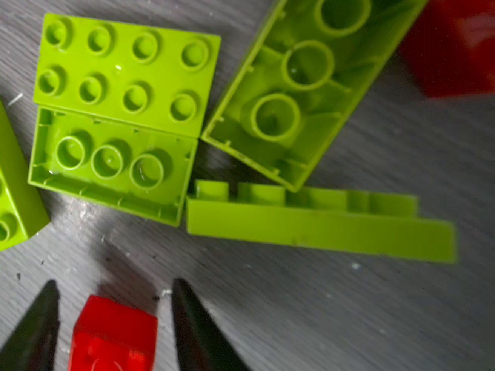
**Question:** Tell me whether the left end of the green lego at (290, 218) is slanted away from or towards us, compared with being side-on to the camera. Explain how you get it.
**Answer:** Ends: left (187, 209); right (455, 233)
Axis, right to left (right, down, forward): [-0.96, -0.03, -0.28]
Result: towards us

